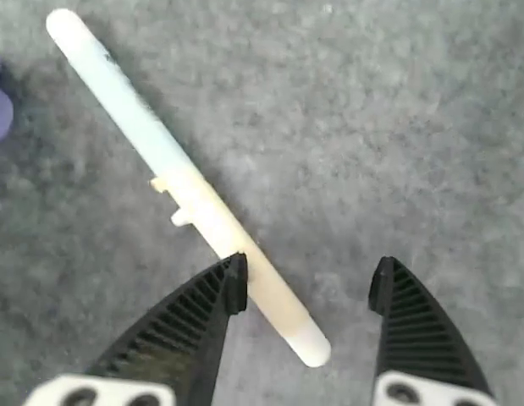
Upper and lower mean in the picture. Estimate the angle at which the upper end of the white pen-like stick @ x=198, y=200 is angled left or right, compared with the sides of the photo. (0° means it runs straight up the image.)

39° left

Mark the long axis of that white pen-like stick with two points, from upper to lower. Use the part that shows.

x=49, y=14 and x=327, y=360

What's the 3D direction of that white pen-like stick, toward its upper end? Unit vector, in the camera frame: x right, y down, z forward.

(-0.63, -0.78, 0.04)

